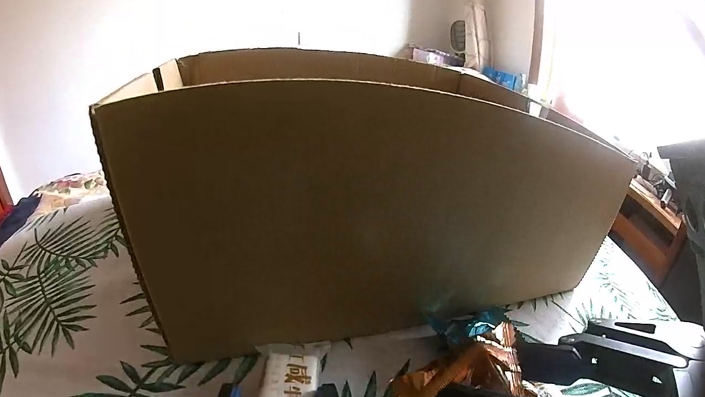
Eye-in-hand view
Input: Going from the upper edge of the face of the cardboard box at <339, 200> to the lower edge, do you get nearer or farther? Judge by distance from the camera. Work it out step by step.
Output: Normal (right, down, forward): x=0.35, y=0.50, z=-0.80
Result: farther
